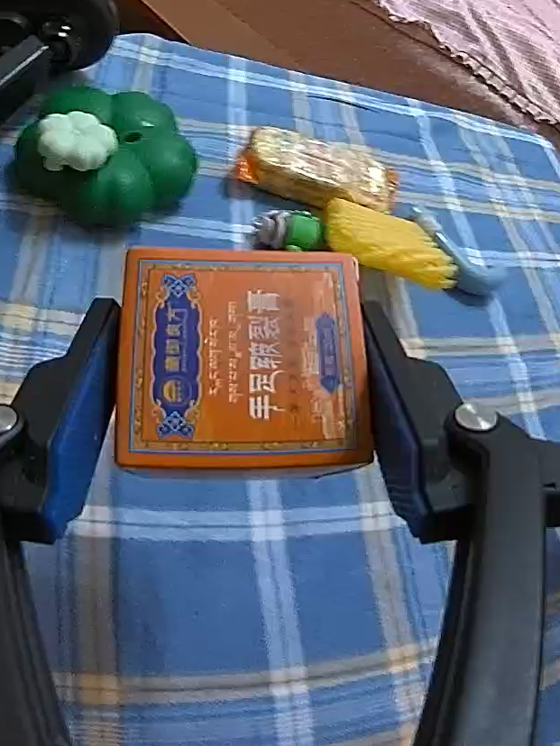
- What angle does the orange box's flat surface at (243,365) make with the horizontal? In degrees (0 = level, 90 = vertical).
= 19°
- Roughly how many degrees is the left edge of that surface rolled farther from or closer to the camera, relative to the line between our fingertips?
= Closer by 3°
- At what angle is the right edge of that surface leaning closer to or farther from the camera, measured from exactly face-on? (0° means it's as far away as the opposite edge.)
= Farther by 4°
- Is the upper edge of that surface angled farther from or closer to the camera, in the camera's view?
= Farther
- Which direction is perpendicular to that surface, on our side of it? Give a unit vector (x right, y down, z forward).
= [0.13, -0.21, -0.97]
